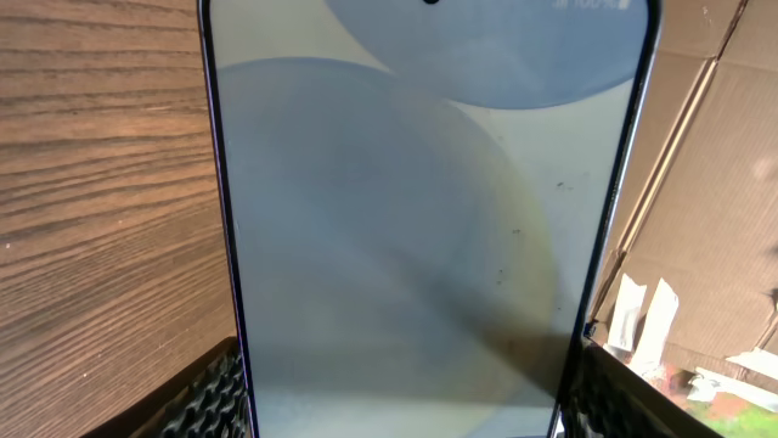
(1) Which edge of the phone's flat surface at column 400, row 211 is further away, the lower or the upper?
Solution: Lower
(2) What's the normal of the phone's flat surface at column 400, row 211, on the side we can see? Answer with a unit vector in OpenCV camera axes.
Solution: (-0.04, 0.33, -0.94)
